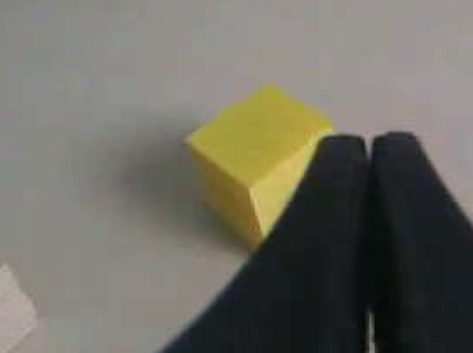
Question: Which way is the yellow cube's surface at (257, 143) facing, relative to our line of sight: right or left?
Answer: Left

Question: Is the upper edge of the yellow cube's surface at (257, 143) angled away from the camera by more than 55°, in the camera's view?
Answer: No

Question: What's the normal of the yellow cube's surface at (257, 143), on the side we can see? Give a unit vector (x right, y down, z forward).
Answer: (-0.27, -0.66, -0.70)

